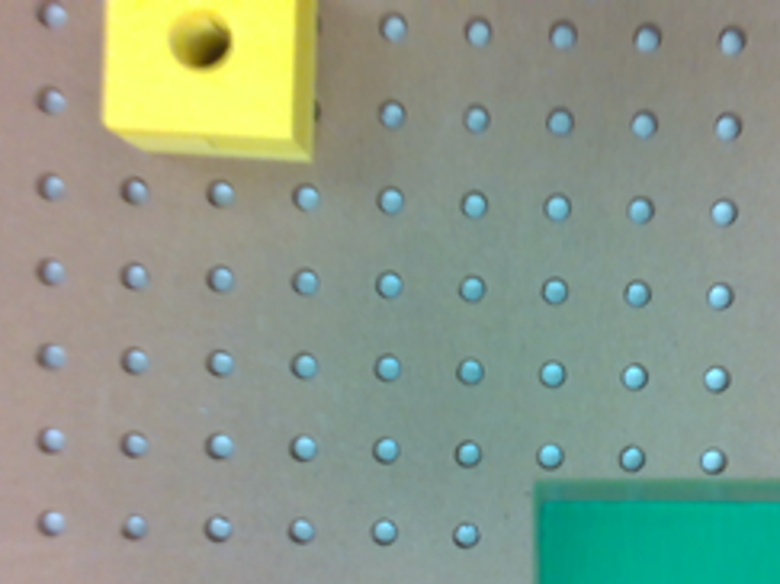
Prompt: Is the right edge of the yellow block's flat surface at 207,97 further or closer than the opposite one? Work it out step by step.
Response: Normal (right, down, forward): x=-0.11, y=-0.05, z=-0.99
Result: Closer

